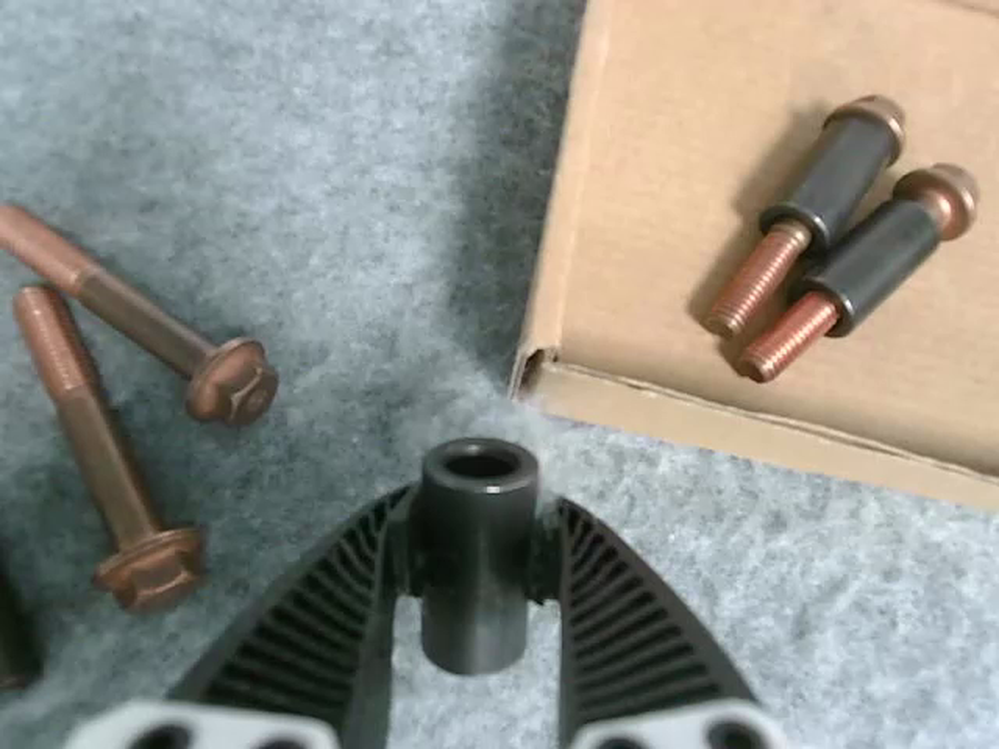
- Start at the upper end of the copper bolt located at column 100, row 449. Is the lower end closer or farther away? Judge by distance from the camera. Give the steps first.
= Ends: lower column 167, row 605; upper column 30, row 286
Axis, upper to lower (right, down, forward): (0.52, 0.80, -0.29)
Result: Closer.
